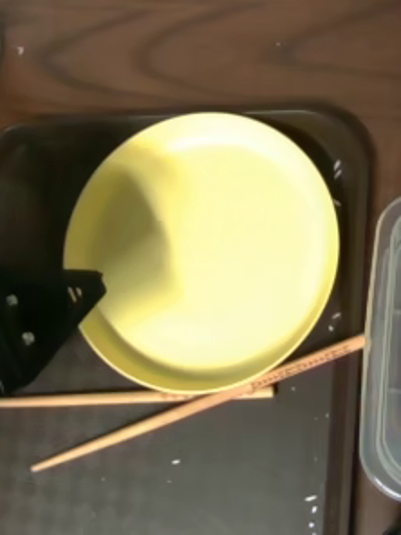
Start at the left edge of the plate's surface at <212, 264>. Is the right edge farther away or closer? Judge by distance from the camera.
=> Closer.
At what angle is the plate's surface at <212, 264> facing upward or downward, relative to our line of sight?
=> Up by 12°.
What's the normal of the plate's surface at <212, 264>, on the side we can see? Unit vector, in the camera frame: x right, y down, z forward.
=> (-0.30, -0.20, -0.93)
